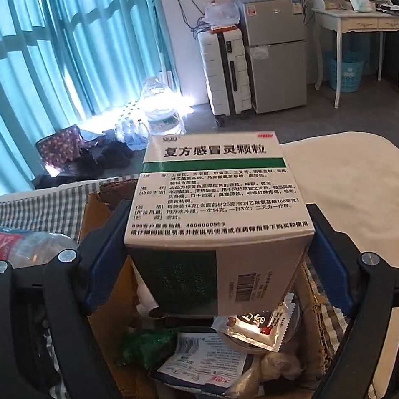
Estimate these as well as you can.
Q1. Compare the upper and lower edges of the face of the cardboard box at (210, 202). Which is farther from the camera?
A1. upper

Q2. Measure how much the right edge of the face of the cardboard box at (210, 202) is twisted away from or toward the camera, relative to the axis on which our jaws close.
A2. 0°

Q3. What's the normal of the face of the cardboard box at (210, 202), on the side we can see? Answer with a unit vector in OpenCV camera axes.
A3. (-0.04, -0.64, -0.77)

